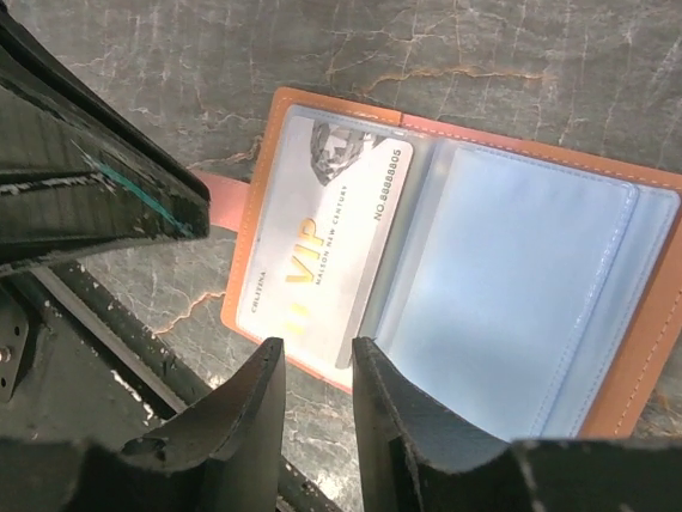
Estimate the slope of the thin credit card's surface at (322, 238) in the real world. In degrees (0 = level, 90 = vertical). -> 0°
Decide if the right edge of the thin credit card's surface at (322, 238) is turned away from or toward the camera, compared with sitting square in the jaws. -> toward
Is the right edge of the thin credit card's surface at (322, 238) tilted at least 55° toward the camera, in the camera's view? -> no
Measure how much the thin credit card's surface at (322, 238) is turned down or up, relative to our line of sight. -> 1° up
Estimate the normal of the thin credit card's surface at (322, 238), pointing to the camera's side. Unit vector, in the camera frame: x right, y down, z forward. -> x=-0.50, y=0.01, z=-0.87
